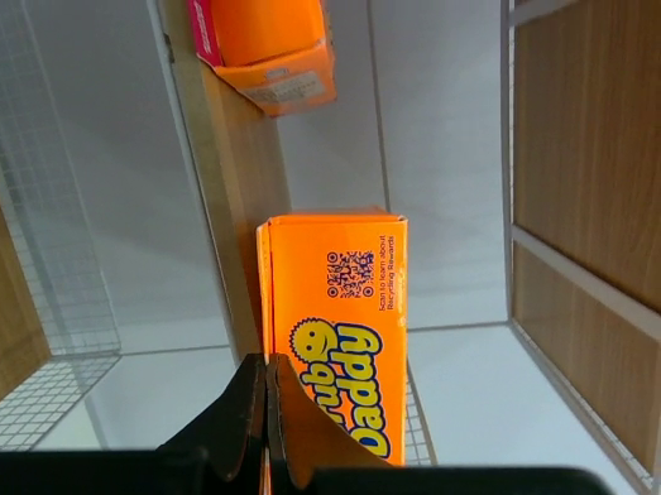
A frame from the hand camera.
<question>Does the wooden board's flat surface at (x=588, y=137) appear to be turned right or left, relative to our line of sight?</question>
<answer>Left.</answer>
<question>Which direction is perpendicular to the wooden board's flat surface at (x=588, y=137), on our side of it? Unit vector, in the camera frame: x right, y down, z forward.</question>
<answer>x=-0.99, y=0.10, z=0.07</answer>
